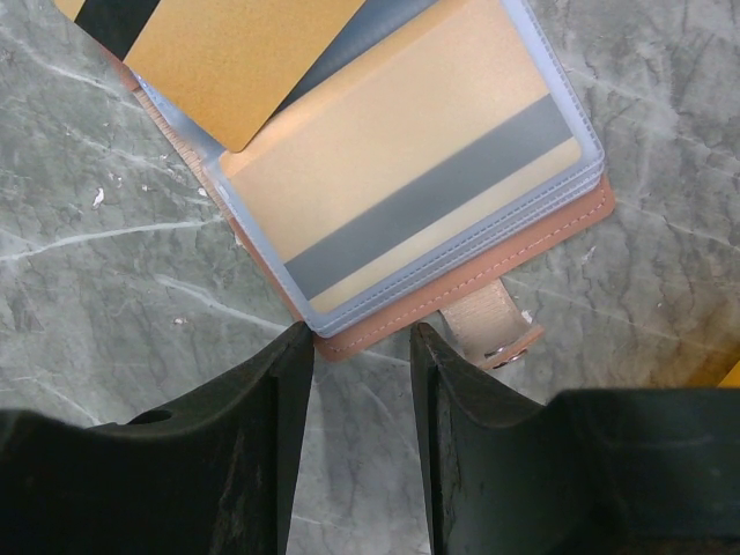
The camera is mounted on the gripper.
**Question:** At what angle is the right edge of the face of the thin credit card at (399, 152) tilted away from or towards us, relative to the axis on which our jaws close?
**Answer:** Towards us by 2 degrees

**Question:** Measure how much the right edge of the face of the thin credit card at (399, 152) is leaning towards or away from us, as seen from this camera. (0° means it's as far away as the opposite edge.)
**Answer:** 0 degrees

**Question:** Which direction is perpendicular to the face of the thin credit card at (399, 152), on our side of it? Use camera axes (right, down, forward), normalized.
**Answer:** x=-0.06, y=0.25, z=-0.97

